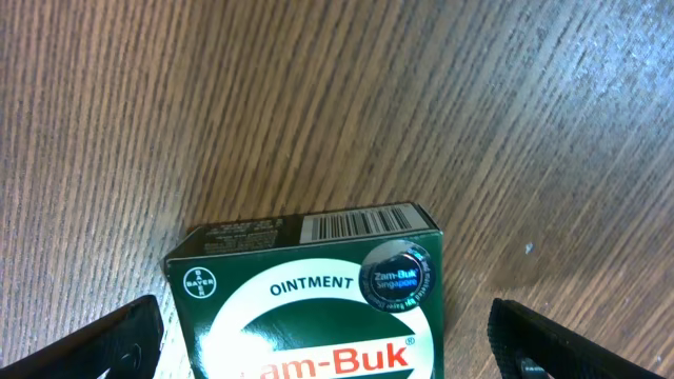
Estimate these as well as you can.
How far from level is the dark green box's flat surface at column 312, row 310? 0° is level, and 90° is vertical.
2 degrees

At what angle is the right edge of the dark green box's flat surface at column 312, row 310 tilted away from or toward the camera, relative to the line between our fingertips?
away from the camera by 1 degree

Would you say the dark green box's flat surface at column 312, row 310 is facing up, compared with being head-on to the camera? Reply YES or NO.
NO

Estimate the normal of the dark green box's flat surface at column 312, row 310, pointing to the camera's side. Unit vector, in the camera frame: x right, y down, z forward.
[0.01, 0.19, -0.98]

